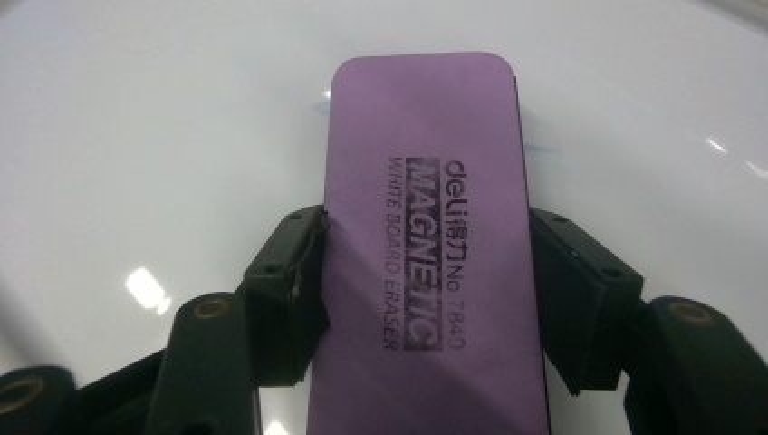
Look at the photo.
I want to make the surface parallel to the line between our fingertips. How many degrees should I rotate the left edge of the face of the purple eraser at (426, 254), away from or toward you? turn it 6 degrees toward me
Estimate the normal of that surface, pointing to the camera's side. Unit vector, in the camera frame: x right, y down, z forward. x=-0.09, y=-0.23, z=-0.97
